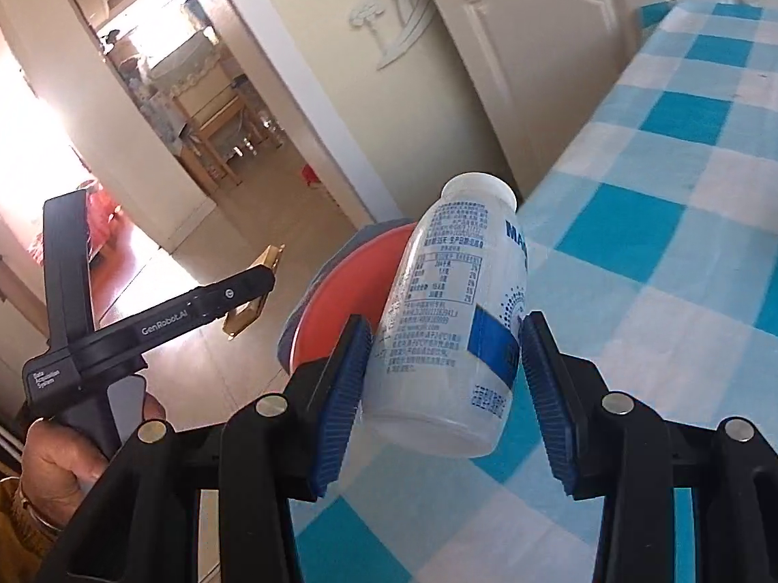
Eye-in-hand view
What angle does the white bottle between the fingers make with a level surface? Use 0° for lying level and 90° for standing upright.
2°
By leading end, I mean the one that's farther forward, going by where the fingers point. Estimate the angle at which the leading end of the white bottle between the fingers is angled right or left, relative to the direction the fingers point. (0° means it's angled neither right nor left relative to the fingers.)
right by 14°
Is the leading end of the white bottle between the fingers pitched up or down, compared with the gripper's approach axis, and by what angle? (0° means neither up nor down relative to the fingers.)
up by 31°
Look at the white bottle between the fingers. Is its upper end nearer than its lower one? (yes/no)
no
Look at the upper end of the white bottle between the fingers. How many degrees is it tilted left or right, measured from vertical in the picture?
right by 14°
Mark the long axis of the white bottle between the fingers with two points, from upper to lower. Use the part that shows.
(488, 174) and (419, 452)
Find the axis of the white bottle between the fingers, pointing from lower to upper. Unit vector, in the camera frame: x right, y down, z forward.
(0.30, -0.80, 0.52)
